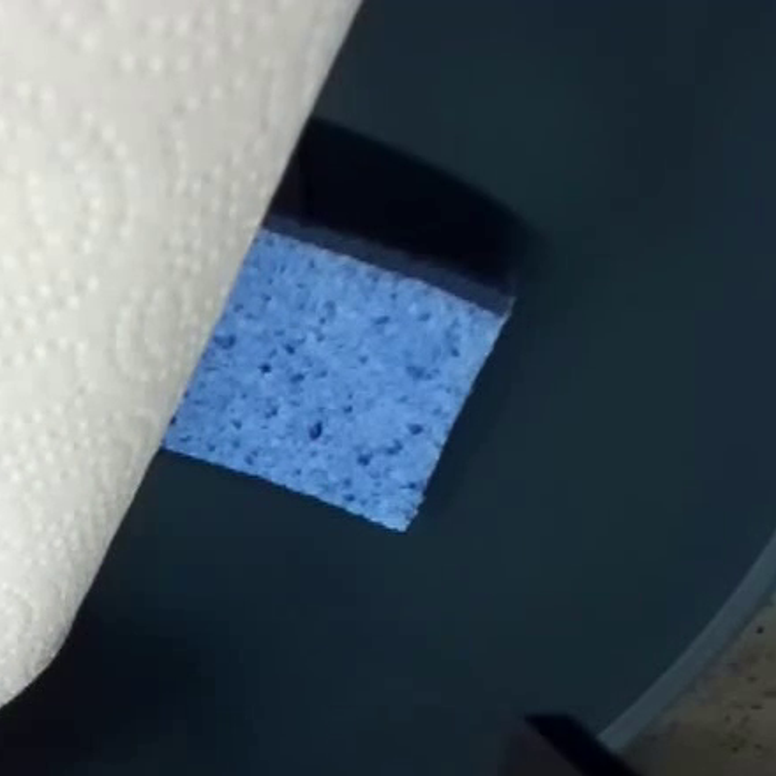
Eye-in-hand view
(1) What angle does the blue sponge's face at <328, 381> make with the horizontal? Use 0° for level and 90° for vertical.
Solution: 13 deg
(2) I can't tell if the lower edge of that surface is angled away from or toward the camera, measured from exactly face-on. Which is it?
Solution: Away from the camera
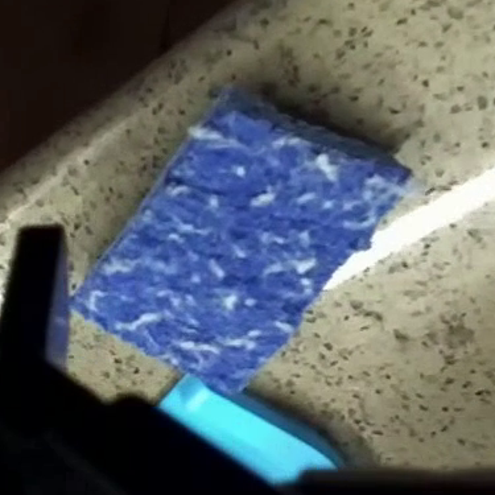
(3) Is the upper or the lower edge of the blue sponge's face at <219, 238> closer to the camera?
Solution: The upper edge
